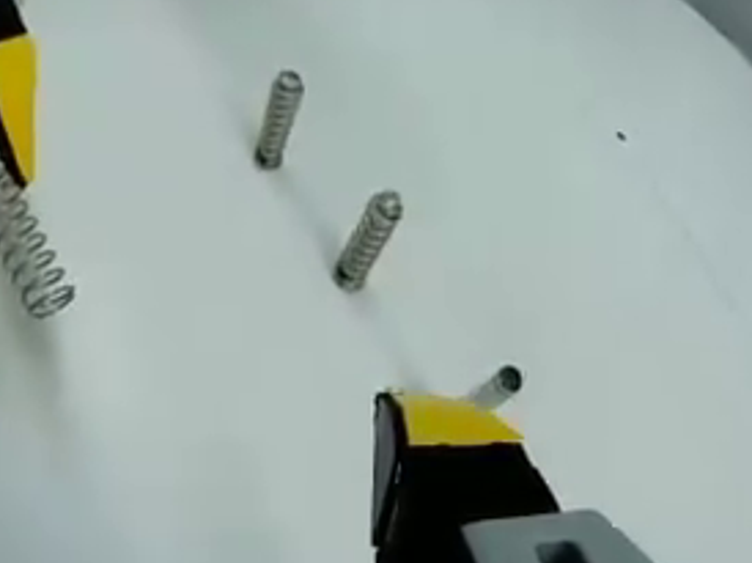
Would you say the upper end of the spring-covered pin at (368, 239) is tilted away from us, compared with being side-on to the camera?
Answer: No
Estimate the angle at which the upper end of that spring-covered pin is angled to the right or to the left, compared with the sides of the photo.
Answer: Right by 29 deg
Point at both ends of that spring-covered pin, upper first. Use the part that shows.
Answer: (393, 191) and (341, 287)
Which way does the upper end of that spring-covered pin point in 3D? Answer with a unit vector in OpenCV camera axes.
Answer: [0.35, -0.54, -0.77]
